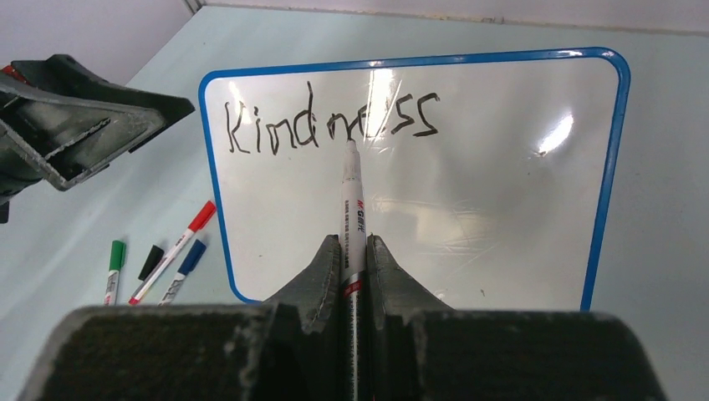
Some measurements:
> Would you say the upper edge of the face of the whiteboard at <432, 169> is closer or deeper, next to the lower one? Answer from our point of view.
Closer.
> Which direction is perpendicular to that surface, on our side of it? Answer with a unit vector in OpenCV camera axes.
[-0.30, 0.32, -0.90]
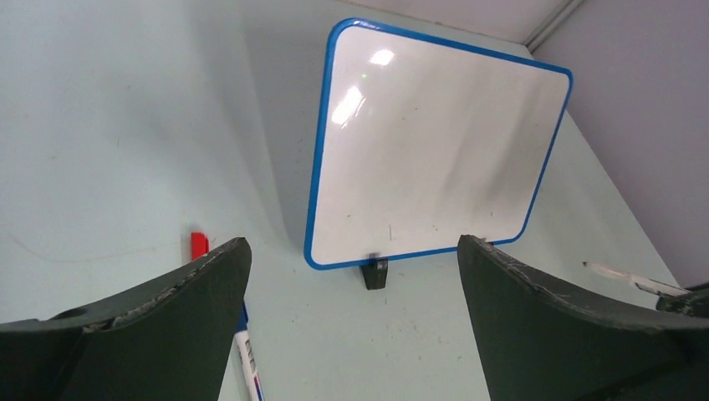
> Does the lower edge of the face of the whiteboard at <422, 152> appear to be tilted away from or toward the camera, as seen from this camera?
Away.
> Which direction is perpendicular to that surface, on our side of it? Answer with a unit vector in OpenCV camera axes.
[0.46, 0.37, -0.81]
